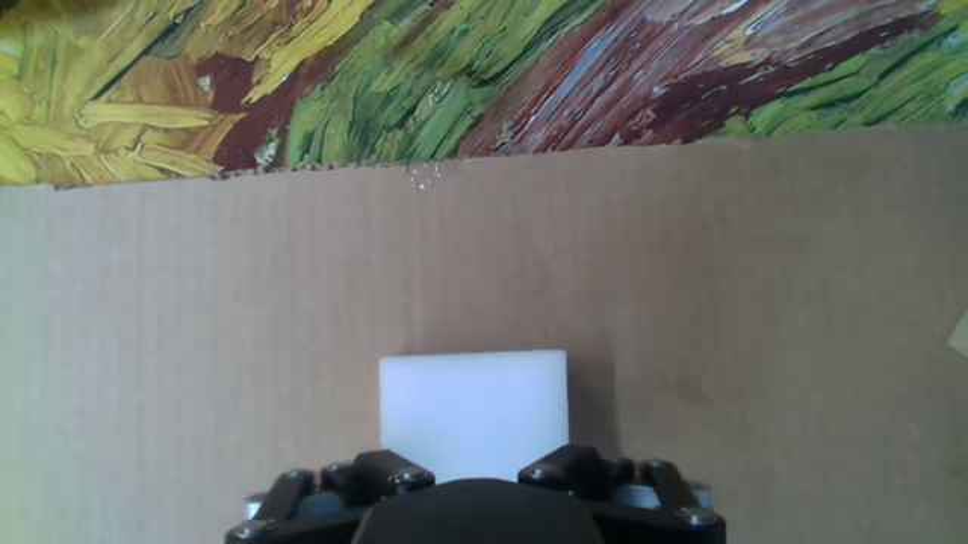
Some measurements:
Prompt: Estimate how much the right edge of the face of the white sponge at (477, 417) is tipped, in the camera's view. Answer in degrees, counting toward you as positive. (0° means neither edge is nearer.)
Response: 3

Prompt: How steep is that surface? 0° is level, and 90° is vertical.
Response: 7 degrees

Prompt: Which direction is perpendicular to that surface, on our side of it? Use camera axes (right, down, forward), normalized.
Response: (-0.04, -0.25, -0.97)

